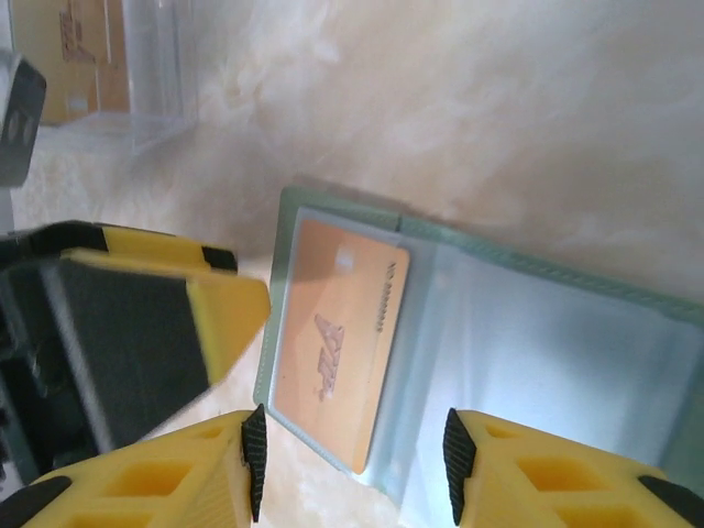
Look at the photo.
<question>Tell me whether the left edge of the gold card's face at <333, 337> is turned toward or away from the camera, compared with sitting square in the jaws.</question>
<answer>Away</answer>
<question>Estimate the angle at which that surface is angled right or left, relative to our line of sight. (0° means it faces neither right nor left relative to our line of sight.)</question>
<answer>46° left</answer>
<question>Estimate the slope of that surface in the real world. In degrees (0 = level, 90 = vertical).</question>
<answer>1°</answer>
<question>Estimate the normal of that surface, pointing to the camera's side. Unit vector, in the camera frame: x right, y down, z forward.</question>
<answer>[-0.68, 0.04, -0.73]</answer>
